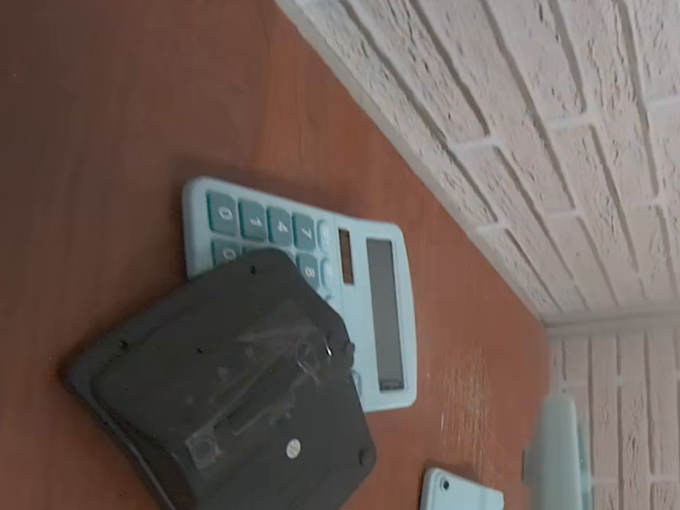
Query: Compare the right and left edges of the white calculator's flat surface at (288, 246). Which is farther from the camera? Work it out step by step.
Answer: Normal (right, down, forward): [0.70, -0.18, -0.69]
Result: the right edge
